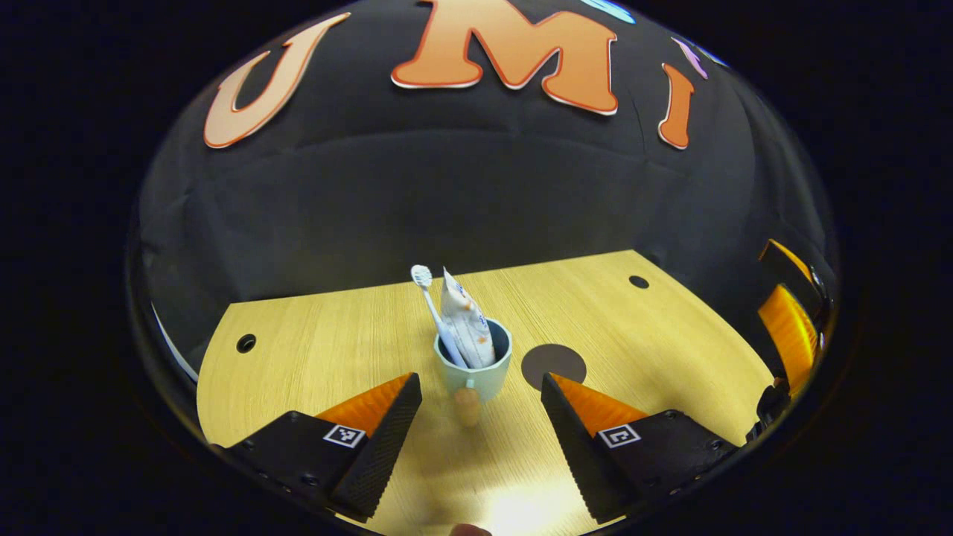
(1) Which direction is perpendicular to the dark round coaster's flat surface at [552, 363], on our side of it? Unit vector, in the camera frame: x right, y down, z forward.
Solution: (0.02, -0.81, -0.59)
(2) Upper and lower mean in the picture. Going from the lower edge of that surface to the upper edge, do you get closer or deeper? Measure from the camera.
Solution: deeper
